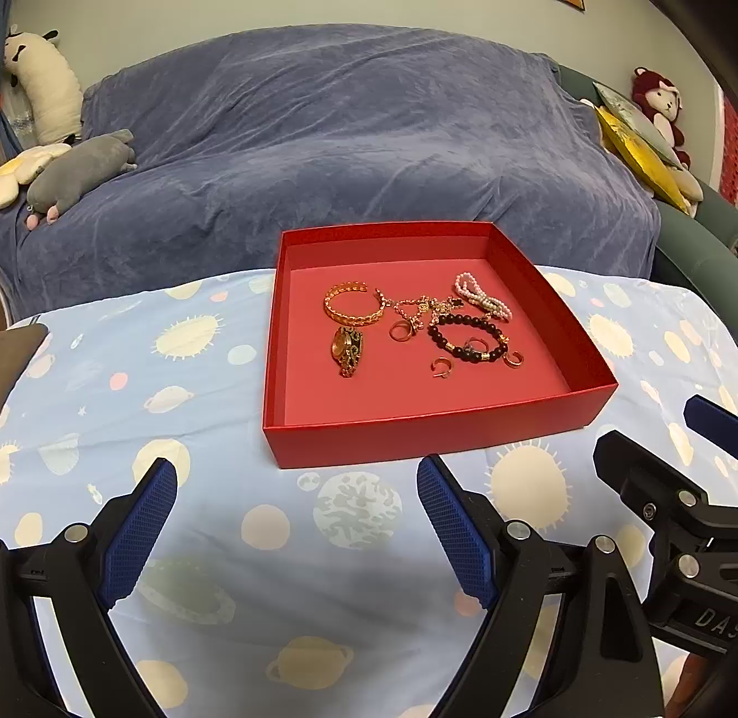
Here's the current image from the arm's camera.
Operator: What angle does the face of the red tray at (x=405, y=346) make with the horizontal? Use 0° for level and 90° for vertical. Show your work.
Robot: Normal (right, down, forward): [0.02, -0.68, -0.73]
Up: [0.04, -0.68, -0.73]
Result: 1 deg.
